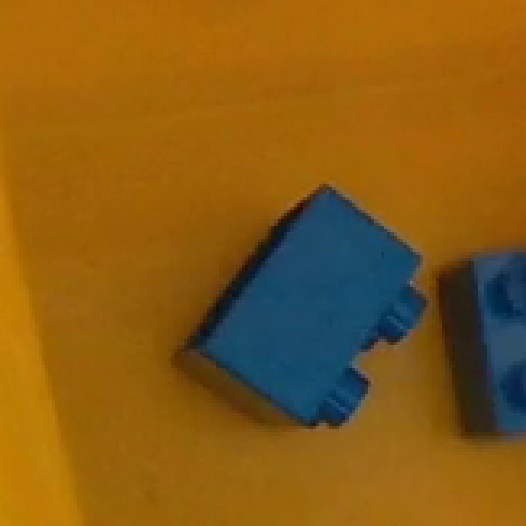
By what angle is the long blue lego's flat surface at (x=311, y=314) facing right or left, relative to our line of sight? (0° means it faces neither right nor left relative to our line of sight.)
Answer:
right by 12 degrees
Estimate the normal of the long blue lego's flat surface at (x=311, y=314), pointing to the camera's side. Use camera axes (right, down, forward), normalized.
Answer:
(0.18, -0.12, -0.98)
